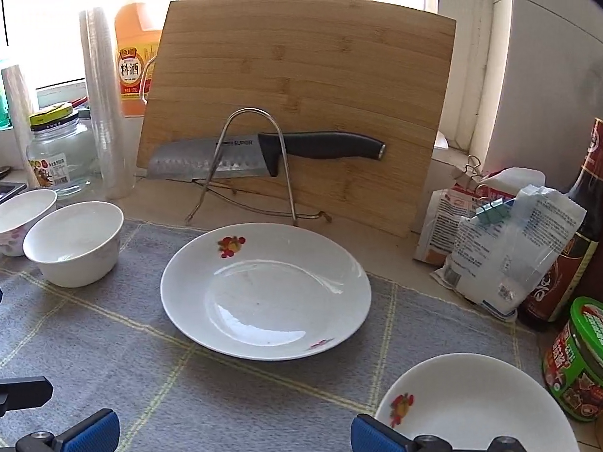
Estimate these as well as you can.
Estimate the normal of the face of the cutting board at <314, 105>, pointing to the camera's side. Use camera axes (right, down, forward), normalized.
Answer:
(-0.32, 0.08, -0.95)
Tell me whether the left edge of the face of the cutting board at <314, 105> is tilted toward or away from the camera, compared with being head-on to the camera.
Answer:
away from the camera
